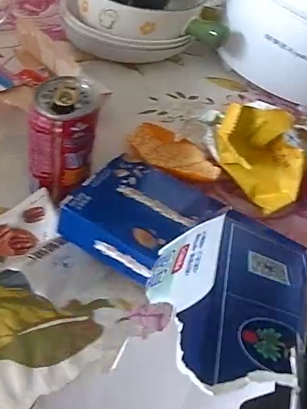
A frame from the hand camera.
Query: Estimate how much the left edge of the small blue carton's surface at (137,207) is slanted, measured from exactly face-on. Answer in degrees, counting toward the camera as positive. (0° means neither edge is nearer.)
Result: 12
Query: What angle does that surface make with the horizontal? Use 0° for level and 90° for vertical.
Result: 2°.
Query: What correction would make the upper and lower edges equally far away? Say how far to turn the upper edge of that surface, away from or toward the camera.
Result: Turn it toward the camera by 43°.
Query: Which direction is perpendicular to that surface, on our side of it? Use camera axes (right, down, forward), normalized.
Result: [0.18, -0.67, -0.72]
